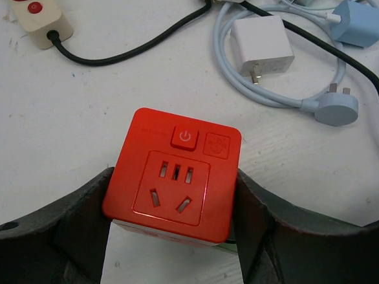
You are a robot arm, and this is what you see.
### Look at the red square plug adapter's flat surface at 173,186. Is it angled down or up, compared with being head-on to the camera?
Up

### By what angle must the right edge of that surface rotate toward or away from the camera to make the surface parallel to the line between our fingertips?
Turn it toward the camera by 2 degrees

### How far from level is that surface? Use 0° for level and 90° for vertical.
3 degrees

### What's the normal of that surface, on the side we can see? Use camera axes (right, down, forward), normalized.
[0.05, -0.34, -0.94]

